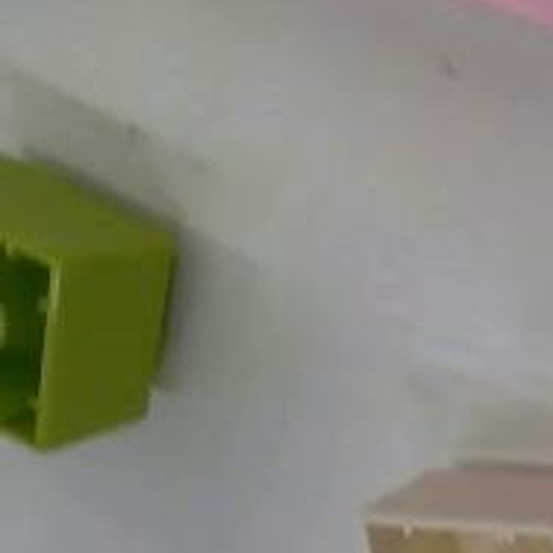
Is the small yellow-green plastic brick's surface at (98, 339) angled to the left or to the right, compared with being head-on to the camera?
Right
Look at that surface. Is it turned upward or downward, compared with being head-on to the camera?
Down
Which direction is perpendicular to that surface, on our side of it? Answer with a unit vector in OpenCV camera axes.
[0.76, 0.38, -0.54]
